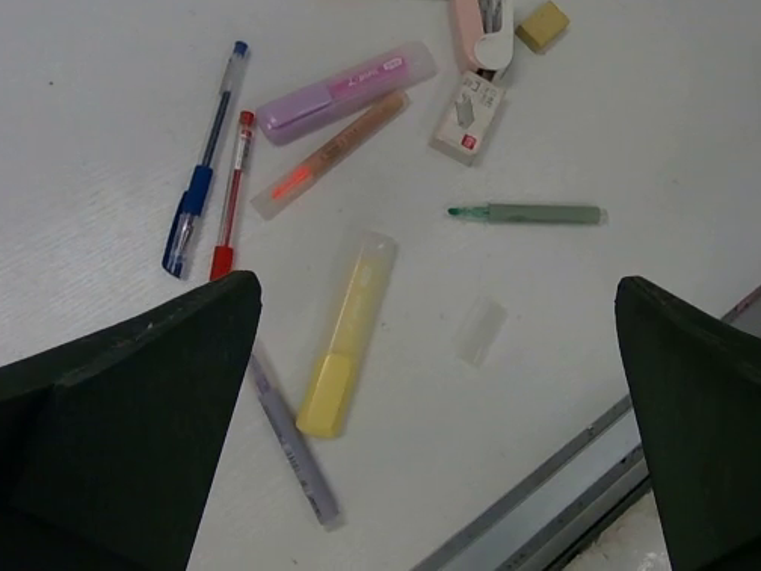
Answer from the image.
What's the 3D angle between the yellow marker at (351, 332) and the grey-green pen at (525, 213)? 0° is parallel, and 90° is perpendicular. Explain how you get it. Ends: upper (383, 235); lower (316, 436)
Axis, lower to upper (right, down, forward): (0.30, -0.93, 0.23)
Other ends: right (603, 214); left (449, 212)
Other axis, left to right: (1.00, 0.00, 0.08)
Result: 72°
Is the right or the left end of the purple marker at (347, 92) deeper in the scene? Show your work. Ends: right (431, 54); left (262, 131)
Axis, left to right (right, down, forward): (0.85, -0.50, 0.17)
Result: the right end
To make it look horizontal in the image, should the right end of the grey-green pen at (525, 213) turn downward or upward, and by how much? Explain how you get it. Ends: right (603, 214); left (449, 212)
Result: turn it upward by 1°
